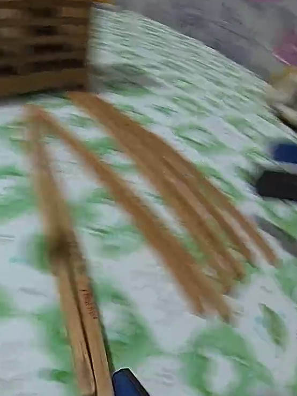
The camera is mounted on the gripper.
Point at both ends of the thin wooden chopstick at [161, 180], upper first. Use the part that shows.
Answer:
[73, 89] and [234, 284]
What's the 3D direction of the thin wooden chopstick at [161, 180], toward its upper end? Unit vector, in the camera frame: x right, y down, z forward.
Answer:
[-0.50, -0.65, 0.57]
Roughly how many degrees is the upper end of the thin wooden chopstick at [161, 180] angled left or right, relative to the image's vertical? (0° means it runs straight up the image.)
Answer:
40° left
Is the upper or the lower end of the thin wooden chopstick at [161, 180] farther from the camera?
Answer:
the upper end
